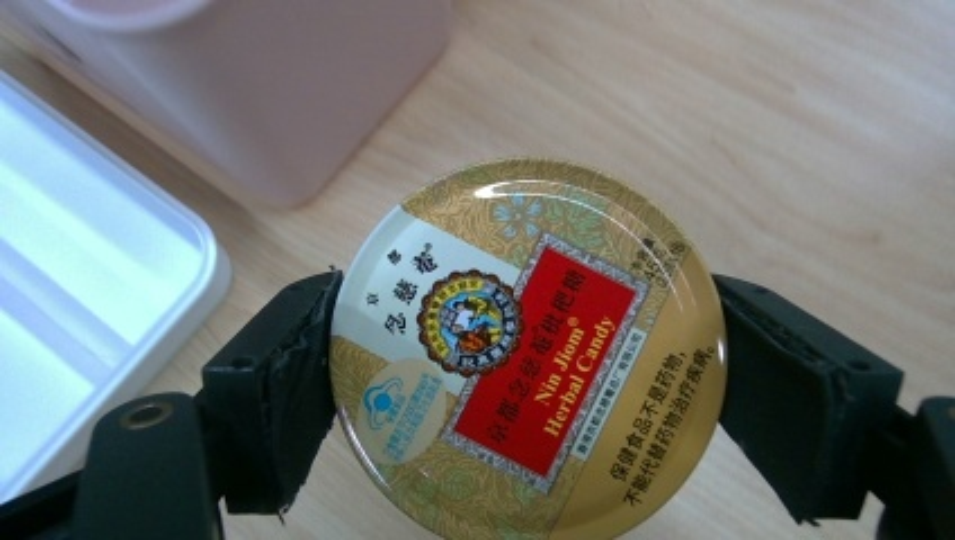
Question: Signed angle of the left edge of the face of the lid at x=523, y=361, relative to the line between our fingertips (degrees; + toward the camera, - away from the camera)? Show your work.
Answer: Normal (right, down, forward): x=0.00, y=-0.04, z=-1.00
Line between the fingertips: x=1.00, y=0.01, z=0.01
Result: -1

